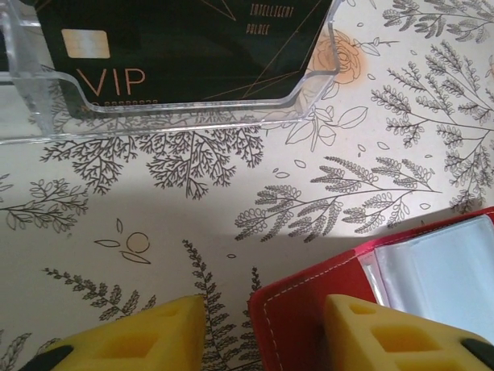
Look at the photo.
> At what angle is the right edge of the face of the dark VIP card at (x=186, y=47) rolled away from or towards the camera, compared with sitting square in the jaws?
away by 18°
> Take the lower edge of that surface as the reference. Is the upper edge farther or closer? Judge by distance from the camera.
closer
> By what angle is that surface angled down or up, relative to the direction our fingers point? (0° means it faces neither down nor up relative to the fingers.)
down by 33°
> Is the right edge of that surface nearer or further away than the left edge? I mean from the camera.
further away
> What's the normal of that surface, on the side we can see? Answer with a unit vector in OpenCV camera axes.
x=0.30, y=0.79, z=-0.53
